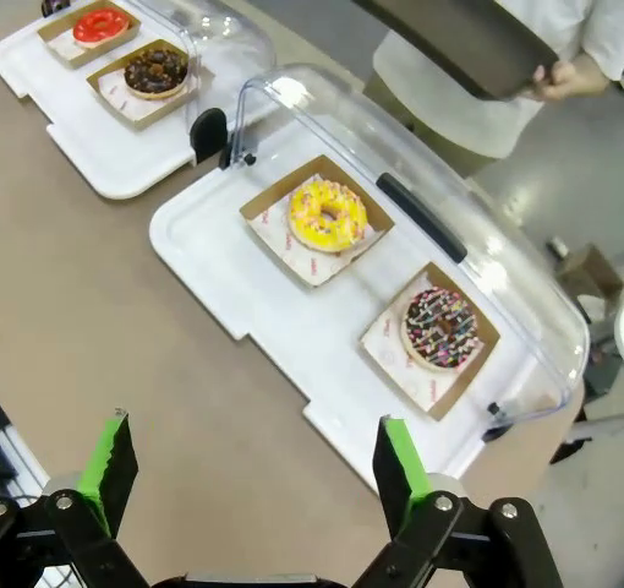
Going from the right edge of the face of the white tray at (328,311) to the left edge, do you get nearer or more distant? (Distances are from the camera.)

Nearer.

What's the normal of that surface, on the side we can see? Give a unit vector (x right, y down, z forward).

(0.21, -0.35, -0.91)

